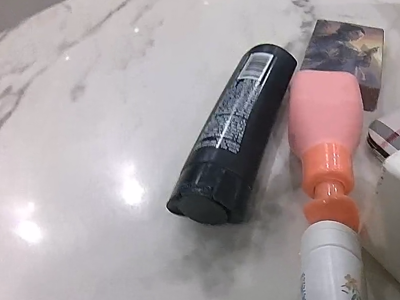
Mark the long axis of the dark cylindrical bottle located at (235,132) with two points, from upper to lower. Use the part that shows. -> (276,45) and (200,223)
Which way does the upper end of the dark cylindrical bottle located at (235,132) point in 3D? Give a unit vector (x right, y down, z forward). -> x=0.33, y=-0.75, z=0.57
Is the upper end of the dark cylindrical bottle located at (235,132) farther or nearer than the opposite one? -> Farther.
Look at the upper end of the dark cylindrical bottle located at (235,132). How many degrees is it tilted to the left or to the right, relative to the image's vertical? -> To the right by 23 degrees.
